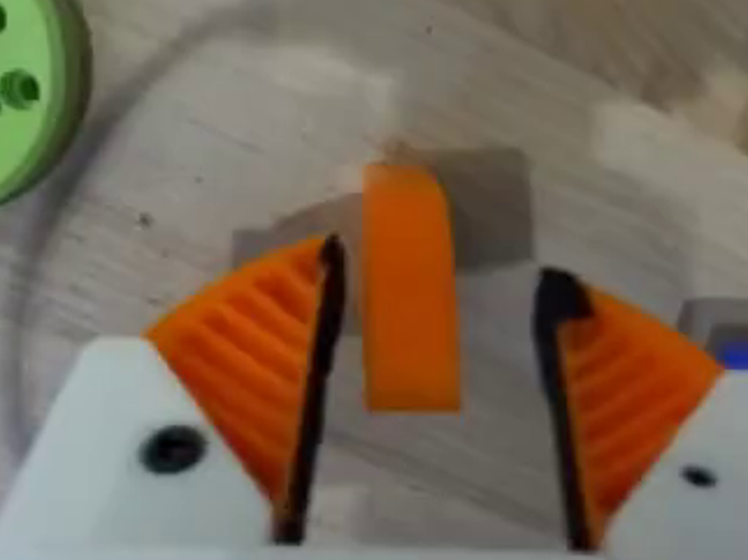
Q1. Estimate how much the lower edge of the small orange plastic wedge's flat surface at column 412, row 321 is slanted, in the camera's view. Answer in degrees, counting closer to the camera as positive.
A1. -4

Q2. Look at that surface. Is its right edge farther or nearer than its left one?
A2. farther

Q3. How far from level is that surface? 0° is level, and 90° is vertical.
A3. 14 deg

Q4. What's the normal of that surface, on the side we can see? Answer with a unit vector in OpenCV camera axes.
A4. [0.15, 0.02, -0.99]

